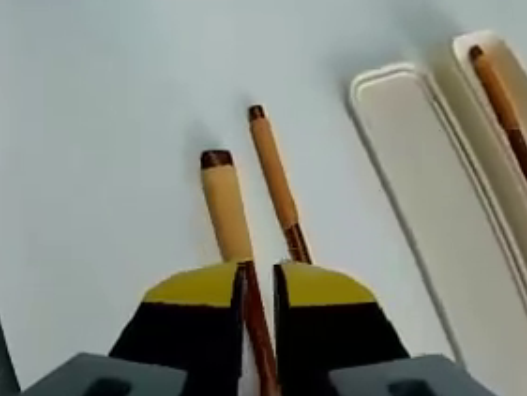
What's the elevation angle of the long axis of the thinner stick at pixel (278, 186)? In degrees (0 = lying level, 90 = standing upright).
2 deg.

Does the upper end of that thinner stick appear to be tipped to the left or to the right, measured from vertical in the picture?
To the left.

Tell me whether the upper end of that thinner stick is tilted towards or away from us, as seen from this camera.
Away from us.

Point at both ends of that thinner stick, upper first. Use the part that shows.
(253, 105) and (303, 265)

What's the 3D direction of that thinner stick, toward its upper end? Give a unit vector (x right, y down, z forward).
(-0.28, -0.94, 0.21)

